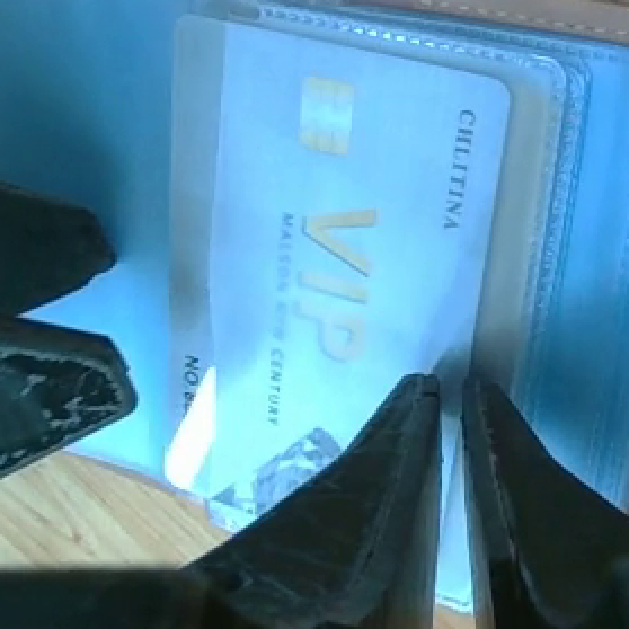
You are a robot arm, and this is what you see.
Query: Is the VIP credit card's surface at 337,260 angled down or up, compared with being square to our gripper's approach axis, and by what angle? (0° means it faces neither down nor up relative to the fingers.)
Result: up by 33 deg
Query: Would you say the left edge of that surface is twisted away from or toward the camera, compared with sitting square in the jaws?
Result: away
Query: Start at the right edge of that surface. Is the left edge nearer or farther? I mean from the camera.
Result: farther
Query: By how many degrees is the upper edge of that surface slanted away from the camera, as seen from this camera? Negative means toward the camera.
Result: -17
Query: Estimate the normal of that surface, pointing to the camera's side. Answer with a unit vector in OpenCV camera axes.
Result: x=-0.50, y=0.30, z=-0.81
